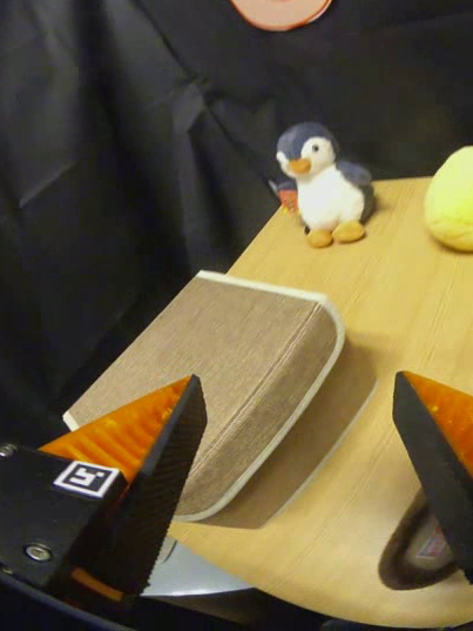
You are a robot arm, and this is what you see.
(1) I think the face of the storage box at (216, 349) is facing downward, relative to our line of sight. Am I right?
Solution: no
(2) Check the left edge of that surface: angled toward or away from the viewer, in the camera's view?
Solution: away
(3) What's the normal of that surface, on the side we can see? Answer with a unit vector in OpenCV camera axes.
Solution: [-0.53, -0.59, -0.61]
